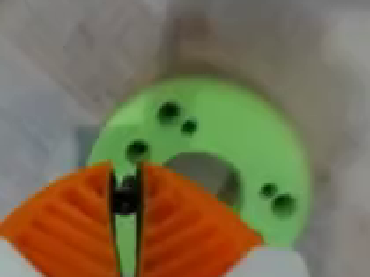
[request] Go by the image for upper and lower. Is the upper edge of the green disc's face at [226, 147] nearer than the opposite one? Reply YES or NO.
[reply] YES
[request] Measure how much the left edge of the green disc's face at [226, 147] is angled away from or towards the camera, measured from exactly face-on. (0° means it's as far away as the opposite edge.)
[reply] 6° towards
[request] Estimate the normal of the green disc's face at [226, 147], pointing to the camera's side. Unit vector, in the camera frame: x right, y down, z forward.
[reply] x=0.04, y=0.26, z=-0.96
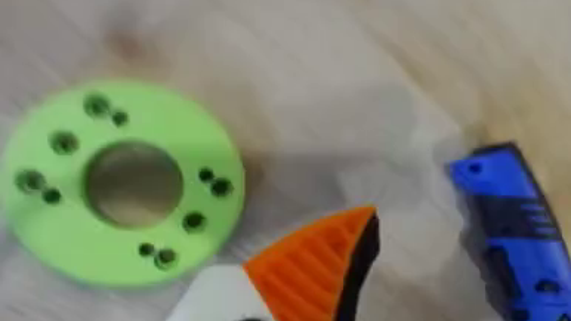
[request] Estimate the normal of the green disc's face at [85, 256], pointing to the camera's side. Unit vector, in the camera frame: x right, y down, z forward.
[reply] x=0.16, y=0.02, z=-0.99
